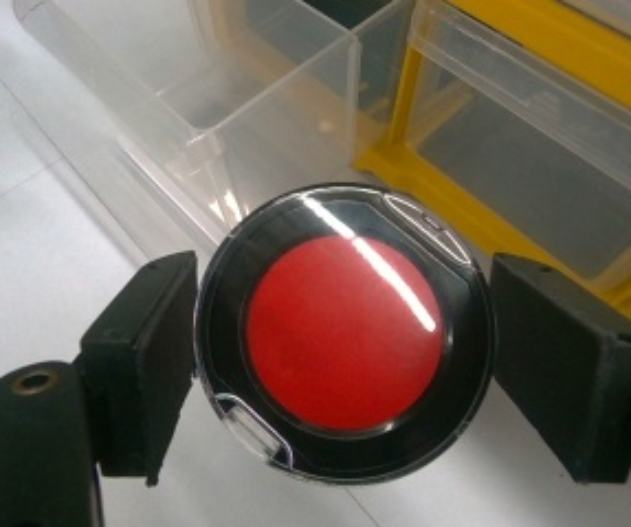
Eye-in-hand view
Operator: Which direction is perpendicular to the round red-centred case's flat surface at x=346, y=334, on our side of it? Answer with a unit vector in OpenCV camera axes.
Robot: x=0.00, y=-0.20, z=-0.98
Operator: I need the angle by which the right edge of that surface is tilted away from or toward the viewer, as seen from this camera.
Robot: away by 3 degrees
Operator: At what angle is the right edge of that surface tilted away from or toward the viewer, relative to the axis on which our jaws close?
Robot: toward by 3 degrees
